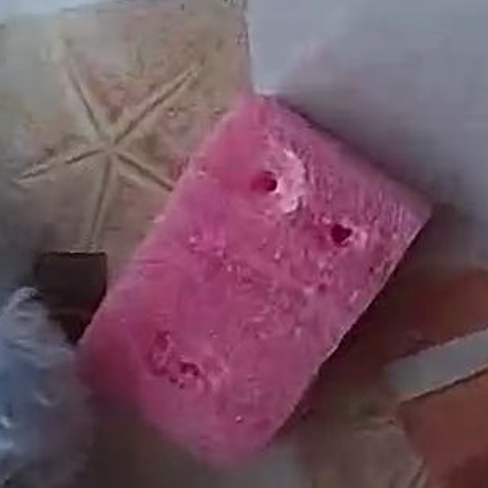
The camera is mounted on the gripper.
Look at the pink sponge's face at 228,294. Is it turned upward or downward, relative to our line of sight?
downward
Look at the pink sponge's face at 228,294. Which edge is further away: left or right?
the left edge
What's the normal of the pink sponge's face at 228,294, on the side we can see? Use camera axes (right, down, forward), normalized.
[-0.27, 0.19, -0.94]
